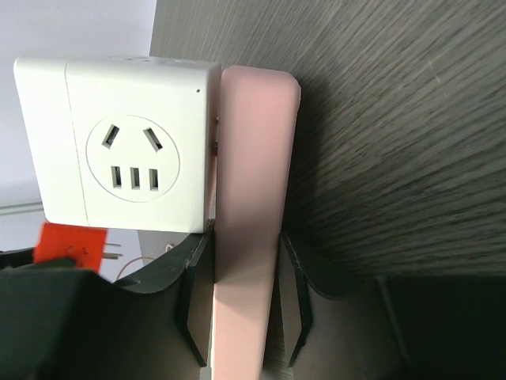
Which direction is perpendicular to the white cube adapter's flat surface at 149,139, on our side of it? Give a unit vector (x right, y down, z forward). [0.02, 0.43, -0.90]
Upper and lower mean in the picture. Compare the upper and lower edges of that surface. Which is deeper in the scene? Lower.
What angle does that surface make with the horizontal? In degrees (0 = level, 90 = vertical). 64 degrees.
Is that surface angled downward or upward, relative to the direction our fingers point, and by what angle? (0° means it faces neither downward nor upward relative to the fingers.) Up by 24 degrees.
